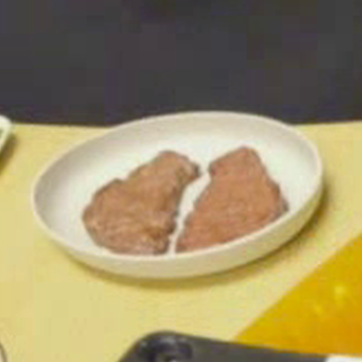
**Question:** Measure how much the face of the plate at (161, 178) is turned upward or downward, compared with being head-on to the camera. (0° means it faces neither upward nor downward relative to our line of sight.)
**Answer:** 58 deg upward

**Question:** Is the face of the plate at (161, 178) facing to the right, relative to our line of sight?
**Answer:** no

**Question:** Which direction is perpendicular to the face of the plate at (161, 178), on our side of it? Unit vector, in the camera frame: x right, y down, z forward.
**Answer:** (-0.26, -0.81, -0.52)

